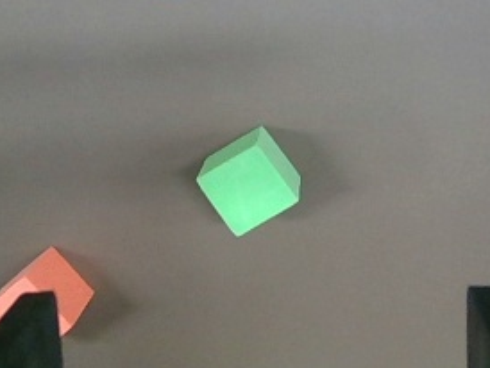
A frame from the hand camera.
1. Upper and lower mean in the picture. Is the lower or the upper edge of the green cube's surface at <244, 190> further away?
lower
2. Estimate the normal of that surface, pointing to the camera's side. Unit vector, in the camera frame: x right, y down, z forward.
(-0.11, 0.33, -0.94)
